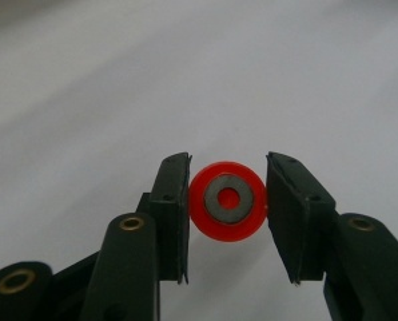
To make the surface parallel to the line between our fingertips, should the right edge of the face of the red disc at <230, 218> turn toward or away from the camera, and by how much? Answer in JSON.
{"turn": "away", "degrees": 6}
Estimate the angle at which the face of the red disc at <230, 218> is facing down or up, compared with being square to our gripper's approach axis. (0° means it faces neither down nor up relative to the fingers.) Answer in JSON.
{"direction": "up", "degrees": 21}
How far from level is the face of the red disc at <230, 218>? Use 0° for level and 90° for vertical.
26 degrees.
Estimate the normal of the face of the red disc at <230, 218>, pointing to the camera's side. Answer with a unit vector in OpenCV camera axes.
x=-0.10, y=-0.06, z=-0.99
